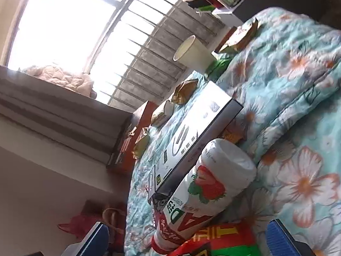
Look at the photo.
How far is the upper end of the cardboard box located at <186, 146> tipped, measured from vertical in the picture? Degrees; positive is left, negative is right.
-35
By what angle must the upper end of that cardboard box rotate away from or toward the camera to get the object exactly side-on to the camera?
turn it 19 degrees away from the camera
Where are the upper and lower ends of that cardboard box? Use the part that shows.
<225, 91> and <148, 201>
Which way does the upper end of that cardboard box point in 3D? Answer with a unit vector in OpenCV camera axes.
[0.53, -0.81, -0.25]
